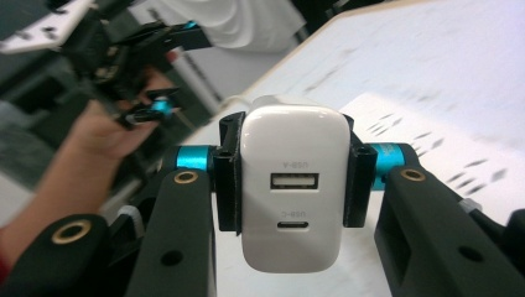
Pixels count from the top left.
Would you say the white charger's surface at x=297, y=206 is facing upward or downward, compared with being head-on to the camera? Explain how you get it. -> Normal (right, down, forward): [-0.02, 0.24, -0.97]
Result: Downward
